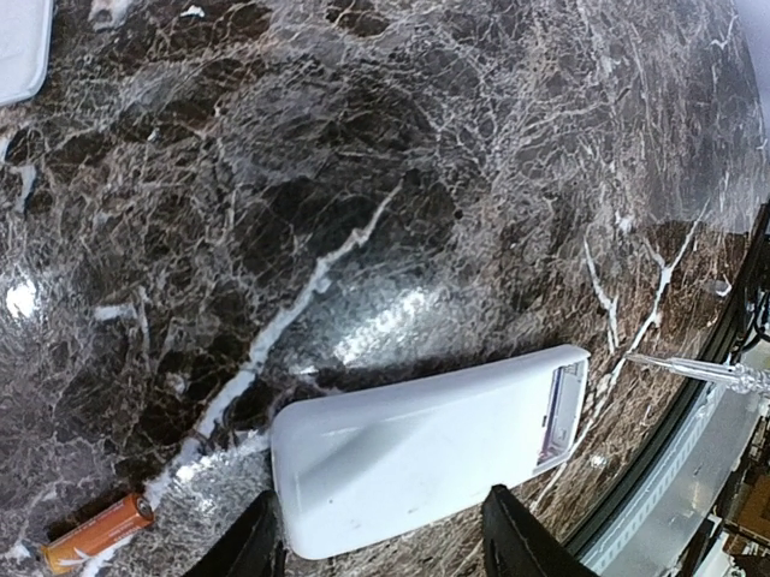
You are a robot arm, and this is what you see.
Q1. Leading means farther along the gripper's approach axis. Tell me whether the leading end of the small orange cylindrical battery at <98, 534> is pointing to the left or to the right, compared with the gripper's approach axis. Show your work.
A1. Ends: right <148, 503>; left <47, 564>
Axis, left to right (right, down, forward): [0.79, -0.53, 0.31]
Fingers: [-0.02, -0.40, 0.92]
Result: To the right.

